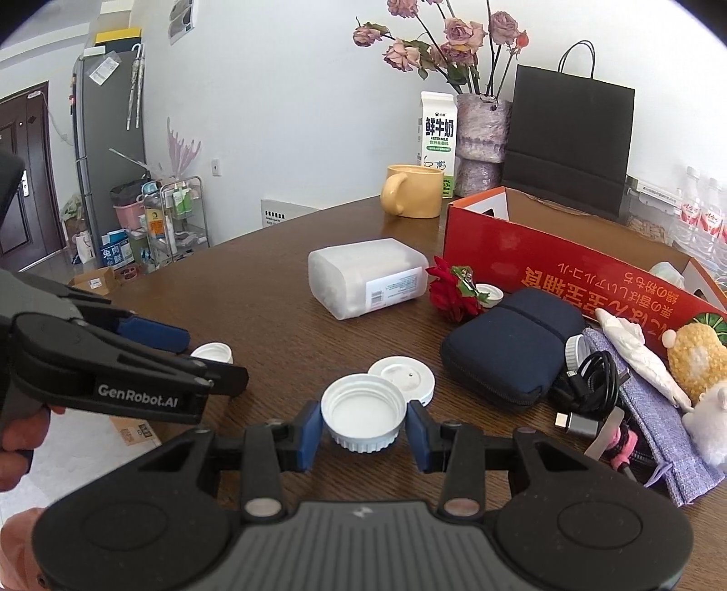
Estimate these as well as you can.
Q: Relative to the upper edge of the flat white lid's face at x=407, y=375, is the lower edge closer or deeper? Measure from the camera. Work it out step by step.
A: Normal (right, down, forward): x=0.01, y=-0.87, z=-0.50
Result: closer
